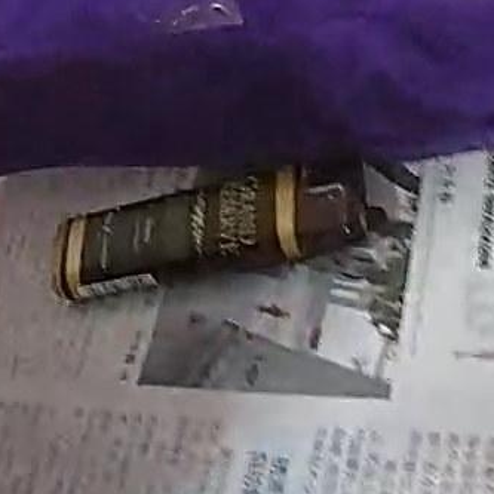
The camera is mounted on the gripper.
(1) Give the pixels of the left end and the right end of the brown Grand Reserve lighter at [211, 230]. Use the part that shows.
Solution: [50, 262] and [373, 201]
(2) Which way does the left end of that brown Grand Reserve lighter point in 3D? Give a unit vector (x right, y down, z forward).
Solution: [-0.94, 0.17, 0.30]
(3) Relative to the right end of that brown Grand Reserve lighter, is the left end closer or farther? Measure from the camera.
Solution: Farther
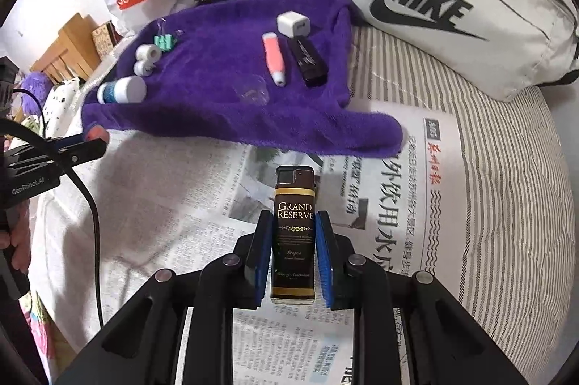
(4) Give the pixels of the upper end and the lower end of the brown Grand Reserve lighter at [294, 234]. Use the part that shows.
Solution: [296, 165] and [292, 303]
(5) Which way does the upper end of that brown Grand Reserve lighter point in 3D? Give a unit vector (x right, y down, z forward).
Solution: [0.04, -0.93, 0.36]
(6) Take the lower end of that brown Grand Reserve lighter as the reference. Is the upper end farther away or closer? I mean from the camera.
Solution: Farther away
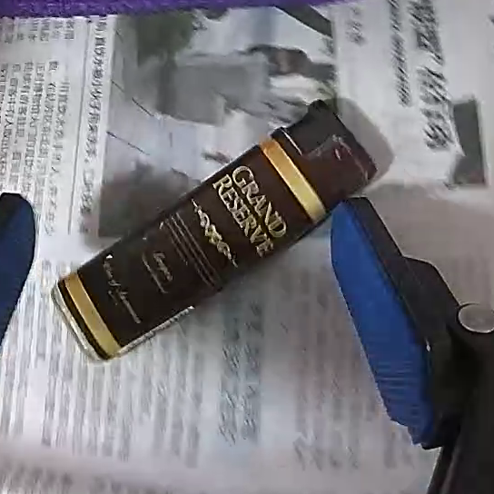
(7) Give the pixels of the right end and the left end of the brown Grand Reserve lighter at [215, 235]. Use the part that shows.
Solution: [351, 131] and [74, 332]
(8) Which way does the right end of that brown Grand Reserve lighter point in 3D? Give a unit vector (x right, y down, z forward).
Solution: [0.80, -0.60, 0.04]
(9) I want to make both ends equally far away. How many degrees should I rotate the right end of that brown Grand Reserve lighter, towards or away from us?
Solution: Turn it towards us by 1 degree
